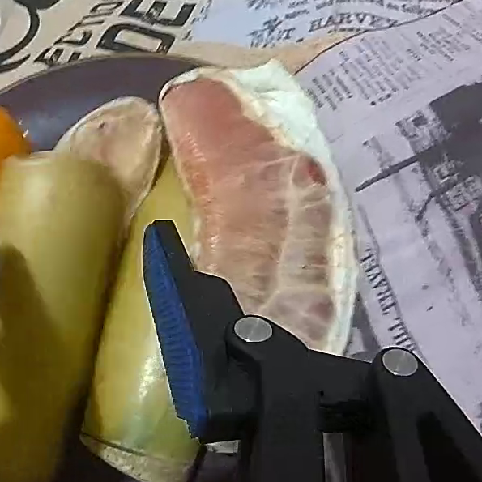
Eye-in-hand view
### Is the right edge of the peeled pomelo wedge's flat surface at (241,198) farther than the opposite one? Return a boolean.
true

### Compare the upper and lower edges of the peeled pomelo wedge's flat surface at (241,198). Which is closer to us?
lower

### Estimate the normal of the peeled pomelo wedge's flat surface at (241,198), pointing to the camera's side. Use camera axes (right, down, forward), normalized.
(0.16, -0.31, -0.94)

